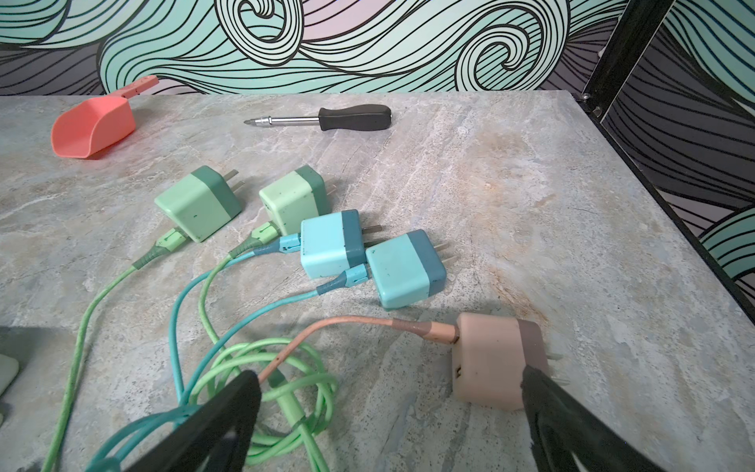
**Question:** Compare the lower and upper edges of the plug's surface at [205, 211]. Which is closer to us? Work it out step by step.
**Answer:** Normal (right, down, forward): [0.80, 0.45, -0.40]
Result: the upper edge

